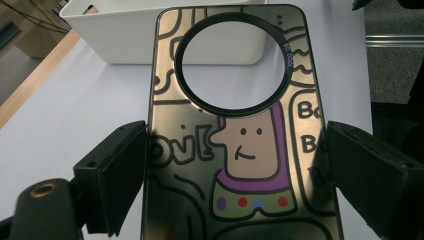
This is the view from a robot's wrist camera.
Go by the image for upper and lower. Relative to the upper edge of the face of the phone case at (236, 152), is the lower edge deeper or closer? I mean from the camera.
Closer
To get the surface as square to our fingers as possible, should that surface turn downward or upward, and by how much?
Turn it down by 36 deg
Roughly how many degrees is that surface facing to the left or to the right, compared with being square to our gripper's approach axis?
Left by 2 deg
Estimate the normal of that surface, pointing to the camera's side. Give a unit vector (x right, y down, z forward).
(-0.03, -0.32, -0.95)
